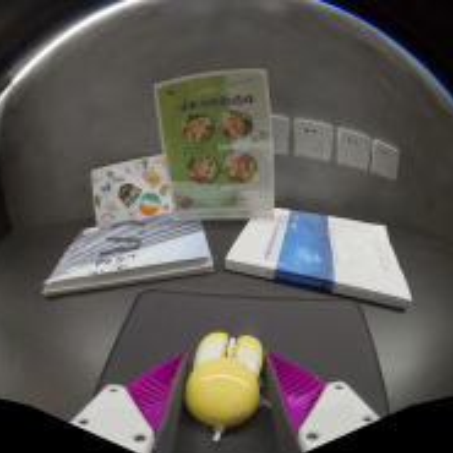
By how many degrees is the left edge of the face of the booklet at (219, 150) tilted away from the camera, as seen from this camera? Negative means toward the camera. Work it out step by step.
Normal (right, down, forward): x=-0.12, y=0.43, z=-0.90
Result: 9
